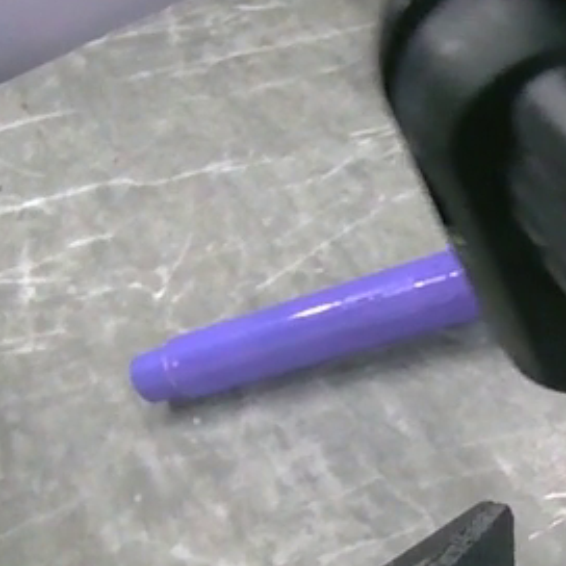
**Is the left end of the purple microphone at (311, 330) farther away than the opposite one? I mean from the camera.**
yes

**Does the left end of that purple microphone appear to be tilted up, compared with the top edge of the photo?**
no

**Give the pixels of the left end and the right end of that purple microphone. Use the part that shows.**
(134, 385) and (469, 282)

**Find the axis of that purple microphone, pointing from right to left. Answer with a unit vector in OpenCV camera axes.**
x=-0.86, y=0.31, z=0.41

